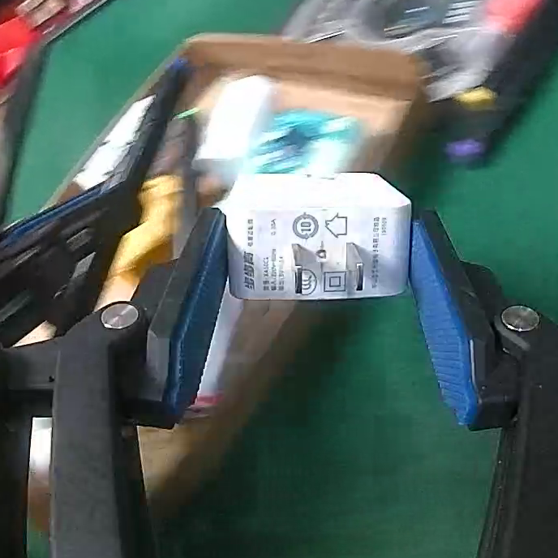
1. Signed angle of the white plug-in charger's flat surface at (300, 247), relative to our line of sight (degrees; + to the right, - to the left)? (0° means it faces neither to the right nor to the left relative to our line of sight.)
-11
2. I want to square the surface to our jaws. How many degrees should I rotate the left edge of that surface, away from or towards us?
Turn it 10° towards us
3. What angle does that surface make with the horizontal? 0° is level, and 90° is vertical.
32°
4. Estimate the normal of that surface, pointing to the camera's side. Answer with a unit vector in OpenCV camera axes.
x=-0.23, y=0.07, z=-0.97
